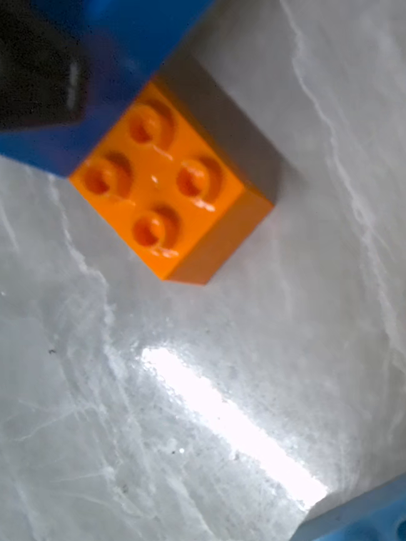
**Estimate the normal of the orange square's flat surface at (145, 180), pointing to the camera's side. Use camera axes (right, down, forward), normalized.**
[-0.42, 0.02, -0.91]

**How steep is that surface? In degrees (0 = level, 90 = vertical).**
7°

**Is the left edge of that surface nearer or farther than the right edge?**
farther

